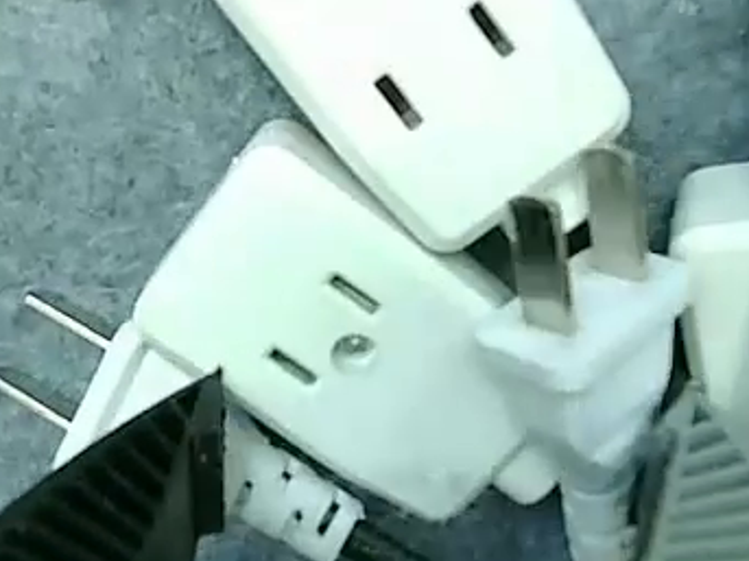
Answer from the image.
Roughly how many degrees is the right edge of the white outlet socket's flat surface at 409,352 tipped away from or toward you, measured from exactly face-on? 5° away from me.
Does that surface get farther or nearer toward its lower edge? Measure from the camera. Farther.
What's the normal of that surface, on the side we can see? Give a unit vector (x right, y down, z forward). x=0.05, y=0.32, z=-0.95
